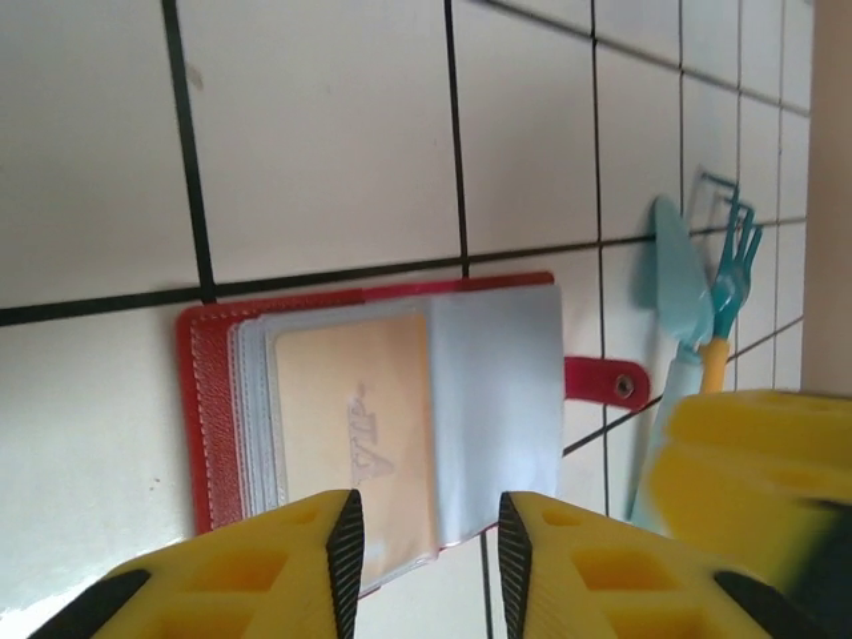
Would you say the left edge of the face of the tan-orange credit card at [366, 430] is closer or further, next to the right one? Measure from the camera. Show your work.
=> Normal (right, down, forward): [0.66, 0.07, -0.75]
Result: Closer
